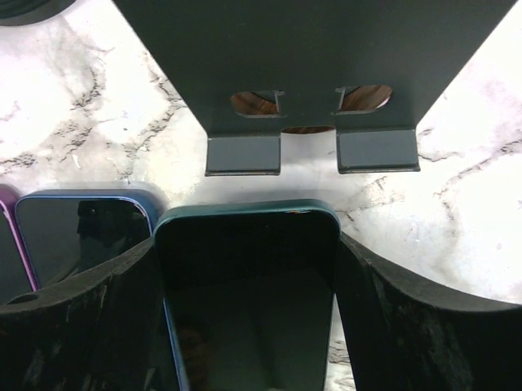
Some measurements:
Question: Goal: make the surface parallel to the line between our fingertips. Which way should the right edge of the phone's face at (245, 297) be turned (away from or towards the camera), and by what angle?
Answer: turn it away from the camera by 1 degree

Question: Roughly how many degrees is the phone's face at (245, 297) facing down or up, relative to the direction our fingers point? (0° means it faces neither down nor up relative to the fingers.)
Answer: up by 25 degrees

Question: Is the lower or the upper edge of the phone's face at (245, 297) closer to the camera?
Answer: the upper edge

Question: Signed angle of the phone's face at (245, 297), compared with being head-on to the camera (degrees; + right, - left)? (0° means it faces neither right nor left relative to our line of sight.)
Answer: -4

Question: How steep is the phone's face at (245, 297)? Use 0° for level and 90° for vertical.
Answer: 8 degrees

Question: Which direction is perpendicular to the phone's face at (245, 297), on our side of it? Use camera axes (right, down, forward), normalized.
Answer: [-0.02, 0.41, -0.91]

